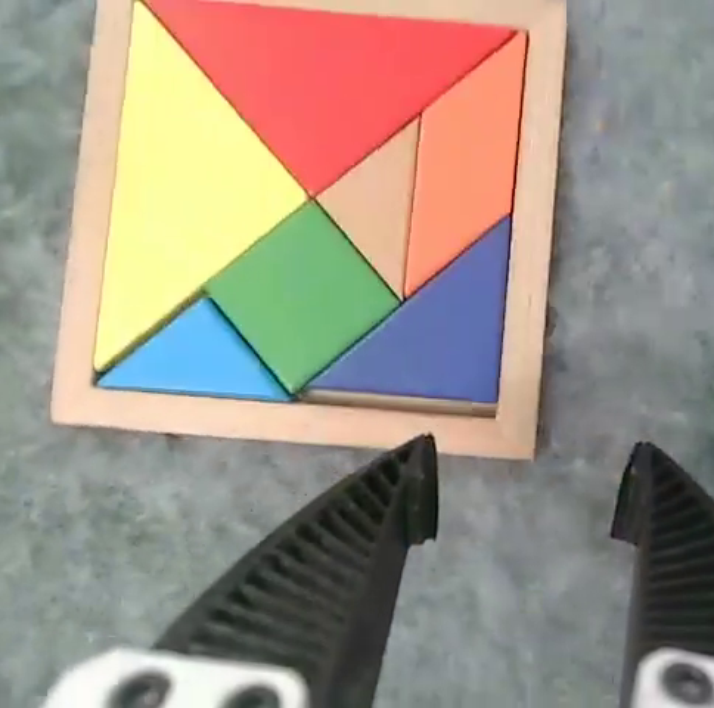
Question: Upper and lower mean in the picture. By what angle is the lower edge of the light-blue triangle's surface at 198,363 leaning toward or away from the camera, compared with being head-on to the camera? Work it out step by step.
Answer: Normal (right, down, forward): (-0.18, -0.07, -0.98)
Result: 4° toward.

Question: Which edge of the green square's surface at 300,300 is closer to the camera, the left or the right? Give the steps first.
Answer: Normal (right, down, forward): (-0.16, -0.07, -0.99)
Result: Right.

